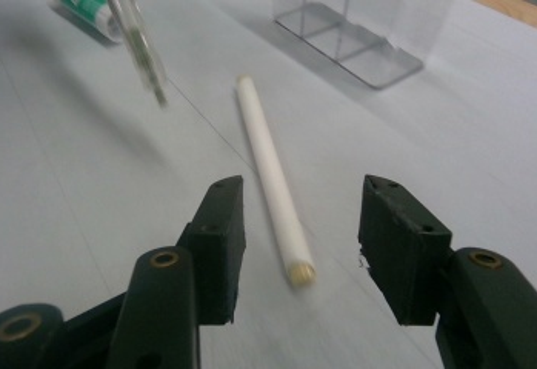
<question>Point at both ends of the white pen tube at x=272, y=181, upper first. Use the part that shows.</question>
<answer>x=240, y=76 and x=304, y=287</answer>
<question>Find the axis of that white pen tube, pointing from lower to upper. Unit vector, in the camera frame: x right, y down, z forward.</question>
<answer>x=-0.22, y=-0.77, z=0.60</answer>
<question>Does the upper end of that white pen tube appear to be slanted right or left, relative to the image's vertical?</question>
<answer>Left.</answer>
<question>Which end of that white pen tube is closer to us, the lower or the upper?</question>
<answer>The lower end.</answer>
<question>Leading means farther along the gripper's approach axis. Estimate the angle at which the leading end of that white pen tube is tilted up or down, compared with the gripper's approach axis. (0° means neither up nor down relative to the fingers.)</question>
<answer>Up by 34°.</answer>
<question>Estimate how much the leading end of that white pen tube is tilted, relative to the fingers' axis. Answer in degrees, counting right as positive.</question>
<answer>-16</answer>
